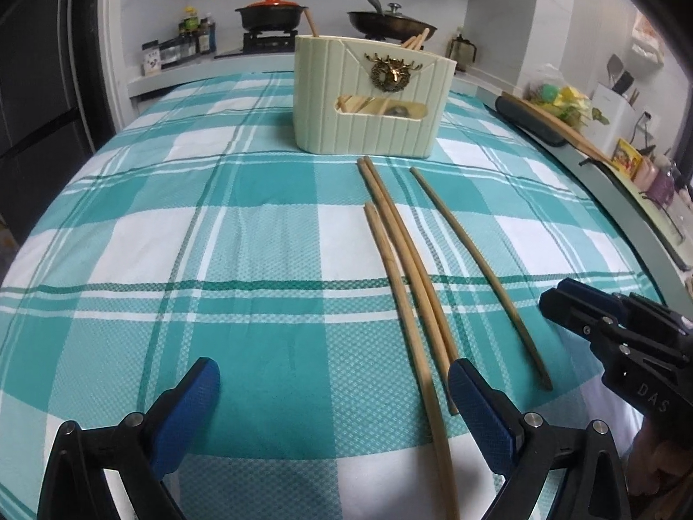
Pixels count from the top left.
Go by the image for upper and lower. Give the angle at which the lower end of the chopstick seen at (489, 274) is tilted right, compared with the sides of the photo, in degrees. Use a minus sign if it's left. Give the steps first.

Ends: lower (550, 390); upper (409, 168)
Result: 32

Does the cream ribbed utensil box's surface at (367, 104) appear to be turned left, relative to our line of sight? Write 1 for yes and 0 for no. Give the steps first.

Normal (right, down, forward): x=0.20, y=0.75, z=-0.64
Result: 0

